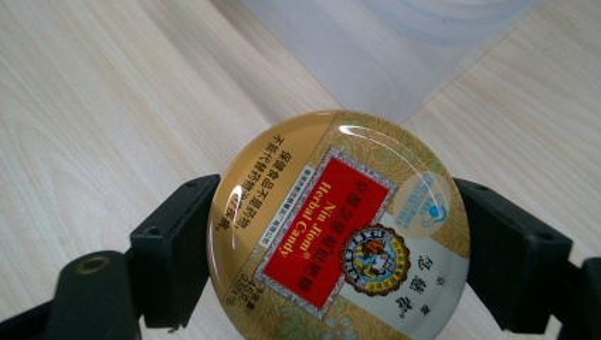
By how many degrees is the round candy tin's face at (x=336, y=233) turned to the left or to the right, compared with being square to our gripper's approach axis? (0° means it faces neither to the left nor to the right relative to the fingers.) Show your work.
Normal (right, down, forward): x=0.00, y=-0.18, z=-0.98
Fingers: x=-0.01, y=-0.31, z=0.95
Result: left by 1 degree
